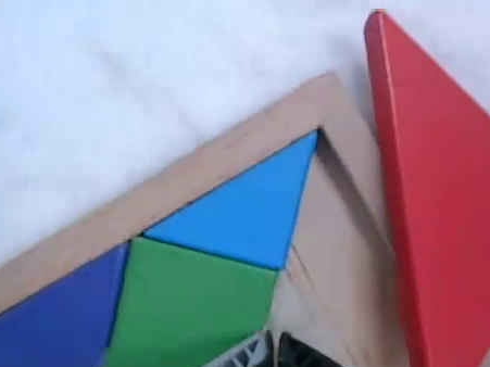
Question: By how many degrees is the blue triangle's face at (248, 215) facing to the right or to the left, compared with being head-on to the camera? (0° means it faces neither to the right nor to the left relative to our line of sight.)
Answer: 4 deg to the left

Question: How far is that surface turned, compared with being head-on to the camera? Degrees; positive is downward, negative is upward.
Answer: -3

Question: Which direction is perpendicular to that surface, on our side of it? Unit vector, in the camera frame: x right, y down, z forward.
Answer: [-0.07, -0.11, -0.99]

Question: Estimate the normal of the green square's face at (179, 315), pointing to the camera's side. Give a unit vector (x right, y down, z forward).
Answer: [-0.06, -0.11, -0.99]

